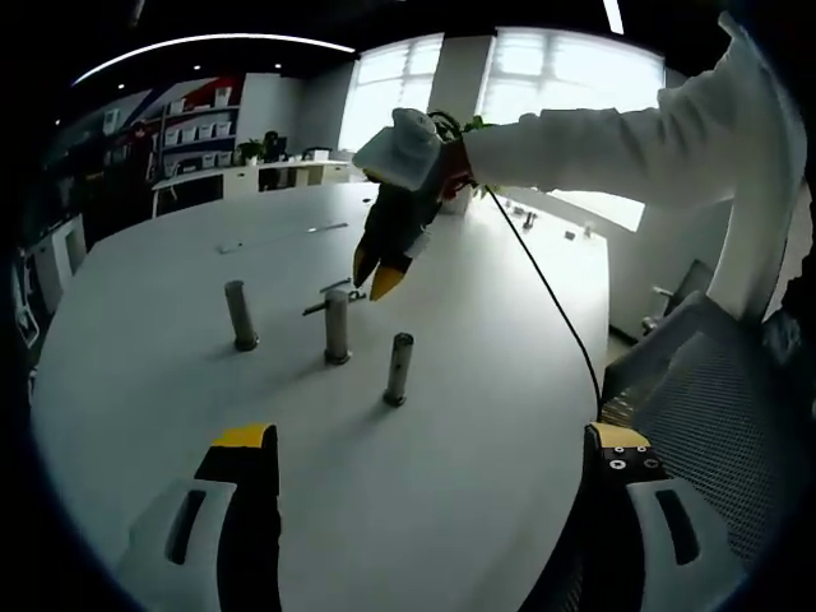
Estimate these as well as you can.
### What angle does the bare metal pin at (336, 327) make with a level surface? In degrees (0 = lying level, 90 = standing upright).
90°

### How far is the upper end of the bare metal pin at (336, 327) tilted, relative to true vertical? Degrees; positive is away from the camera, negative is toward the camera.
0

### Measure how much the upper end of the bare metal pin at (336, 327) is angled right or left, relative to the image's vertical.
1° left

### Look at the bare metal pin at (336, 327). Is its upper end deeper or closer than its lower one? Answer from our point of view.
closer

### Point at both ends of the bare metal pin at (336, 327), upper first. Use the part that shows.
(336, 290) and (337, 364)

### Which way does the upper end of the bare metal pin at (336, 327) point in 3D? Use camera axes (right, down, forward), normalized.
(0.14, -0.84, -0.52)

